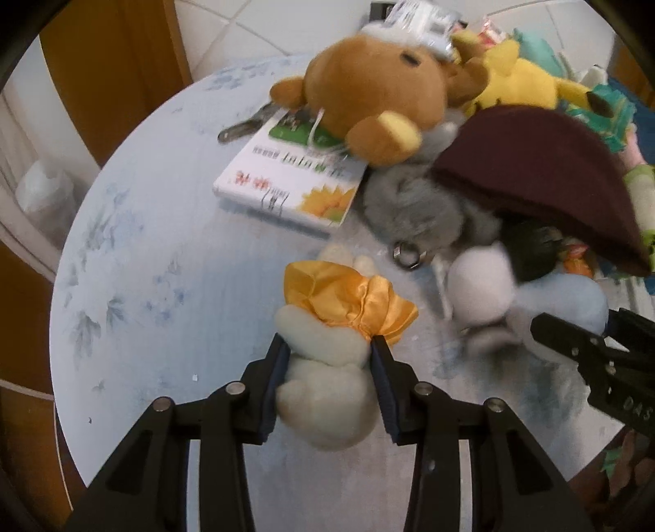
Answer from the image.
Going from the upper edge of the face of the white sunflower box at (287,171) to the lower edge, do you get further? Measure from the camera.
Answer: No.
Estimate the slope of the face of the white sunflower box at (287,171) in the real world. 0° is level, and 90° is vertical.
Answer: 6°.
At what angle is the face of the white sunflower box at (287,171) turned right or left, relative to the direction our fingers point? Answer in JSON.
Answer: {"direction": "right", "degrees": 5}
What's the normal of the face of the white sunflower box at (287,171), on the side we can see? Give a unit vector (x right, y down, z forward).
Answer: [0.08, -0.40, -0.91]
